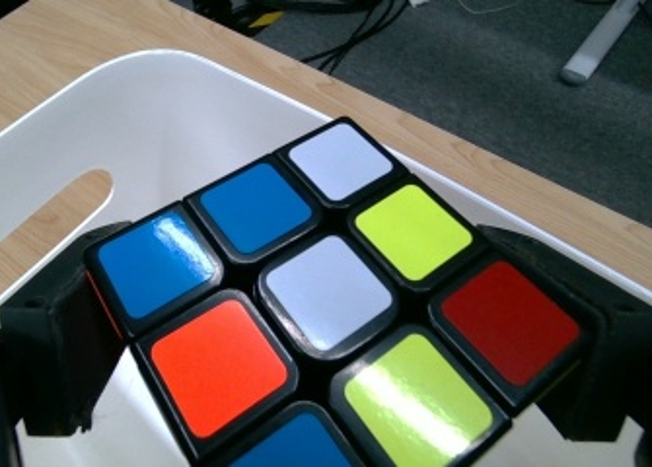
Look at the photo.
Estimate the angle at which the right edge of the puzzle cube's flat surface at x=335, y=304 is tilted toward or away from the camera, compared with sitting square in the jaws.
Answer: Toward by 1°.
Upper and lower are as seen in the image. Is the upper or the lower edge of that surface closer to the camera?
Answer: Lower.
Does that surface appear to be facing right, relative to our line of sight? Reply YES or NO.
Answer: YES
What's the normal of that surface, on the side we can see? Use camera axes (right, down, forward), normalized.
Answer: [0.11, -0.51, -0.85]
